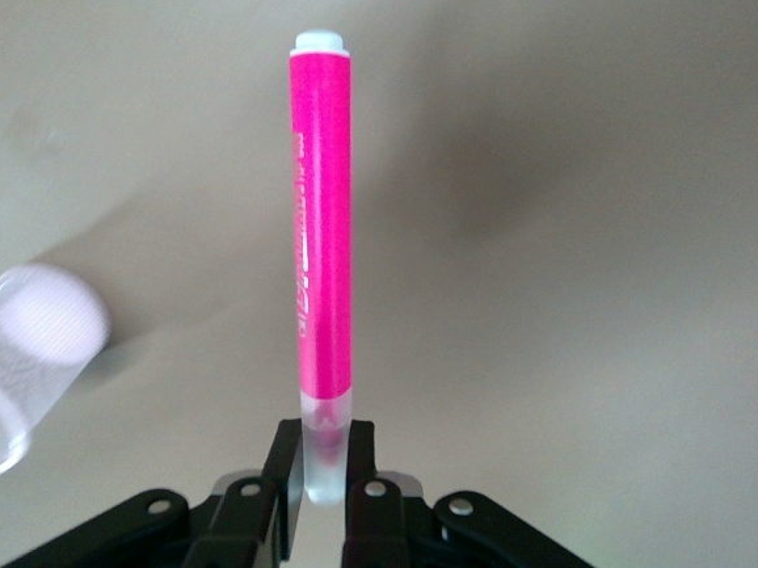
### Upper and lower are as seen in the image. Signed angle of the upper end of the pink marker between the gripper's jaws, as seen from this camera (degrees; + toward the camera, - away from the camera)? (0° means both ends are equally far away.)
20

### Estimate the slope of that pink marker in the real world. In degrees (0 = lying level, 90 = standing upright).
15°

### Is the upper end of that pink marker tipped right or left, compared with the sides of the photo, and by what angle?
left by 1°

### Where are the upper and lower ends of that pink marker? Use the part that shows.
(319, 30) and (327, 504)

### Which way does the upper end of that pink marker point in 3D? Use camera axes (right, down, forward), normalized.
(0.01, -0.95, -0.32)

